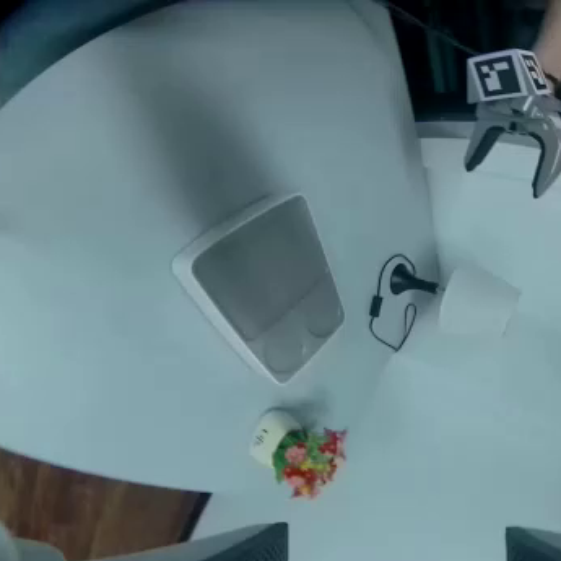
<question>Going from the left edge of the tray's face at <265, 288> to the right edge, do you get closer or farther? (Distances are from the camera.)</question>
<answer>Farther</answer>
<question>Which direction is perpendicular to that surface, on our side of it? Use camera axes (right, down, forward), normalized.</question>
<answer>[0.55, 0.10, -0.83]</answer>
